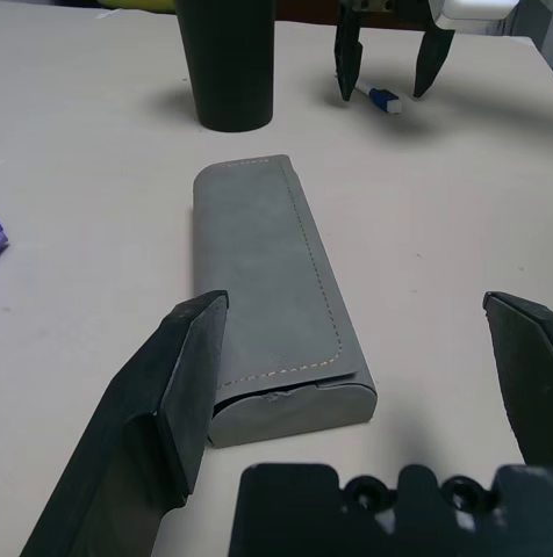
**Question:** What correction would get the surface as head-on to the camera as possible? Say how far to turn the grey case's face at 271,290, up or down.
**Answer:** Turn it 47° down

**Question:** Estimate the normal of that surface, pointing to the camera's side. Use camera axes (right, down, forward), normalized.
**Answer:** (-0.05, -0.75, -0.66)

